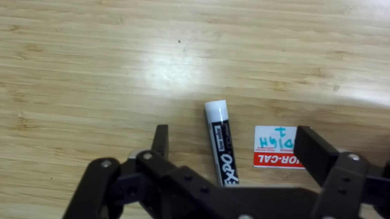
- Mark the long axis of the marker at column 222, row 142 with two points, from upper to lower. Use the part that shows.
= column 215, row 100 and column 229, row 185
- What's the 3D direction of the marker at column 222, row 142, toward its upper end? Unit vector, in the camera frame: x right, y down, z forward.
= [-0.16, -0.98, -0.07]
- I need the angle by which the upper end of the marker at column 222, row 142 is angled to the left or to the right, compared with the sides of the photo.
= Left by 9 degrees
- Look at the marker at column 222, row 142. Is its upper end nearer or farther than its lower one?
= Nearer
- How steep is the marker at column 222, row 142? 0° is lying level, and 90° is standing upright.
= 0 degrees
